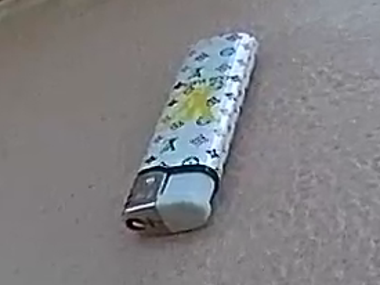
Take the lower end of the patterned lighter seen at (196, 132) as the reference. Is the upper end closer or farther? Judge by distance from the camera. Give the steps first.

Ends: upper (234, 28); lower (159, 239)
Axis, lower to upper (right, down, forward): (0.22, -0.66, 0.72)
Result: Farther

